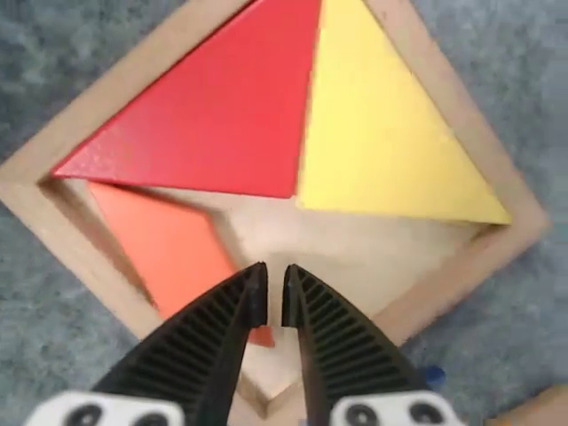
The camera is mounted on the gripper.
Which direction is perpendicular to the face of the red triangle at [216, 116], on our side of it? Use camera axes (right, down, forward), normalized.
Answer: (0.08, 0.20, -0.98)
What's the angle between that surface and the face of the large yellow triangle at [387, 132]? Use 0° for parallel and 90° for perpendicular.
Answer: 1 degree
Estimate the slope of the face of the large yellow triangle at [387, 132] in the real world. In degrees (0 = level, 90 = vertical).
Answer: 2 degrees
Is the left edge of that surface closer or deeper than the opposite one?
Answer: closer
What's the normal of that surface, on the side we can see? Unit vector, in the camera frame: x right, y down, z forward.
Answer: (0.07, 0.20, -0.98)
